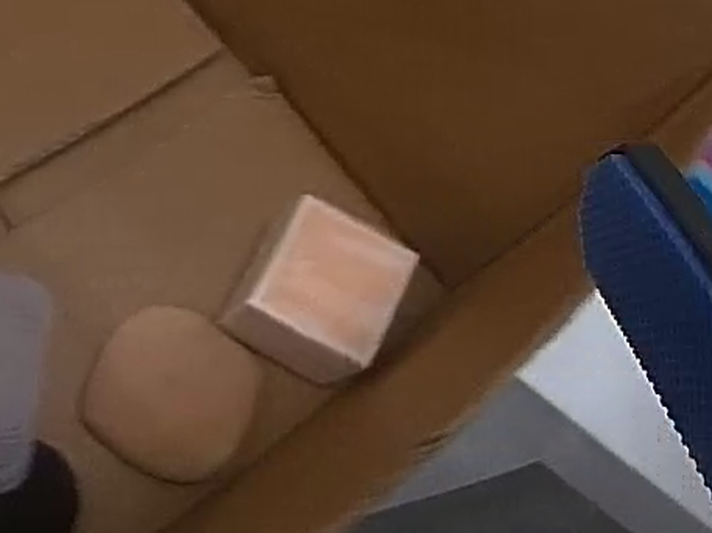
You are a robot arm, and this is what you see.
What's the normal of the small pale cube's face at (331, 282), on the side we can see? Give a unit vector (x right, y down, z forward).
[0.31, -0.21, -0.93]

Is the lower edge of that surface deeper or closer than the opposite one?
closer

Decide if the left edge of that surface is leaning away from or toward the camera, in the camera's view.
toward

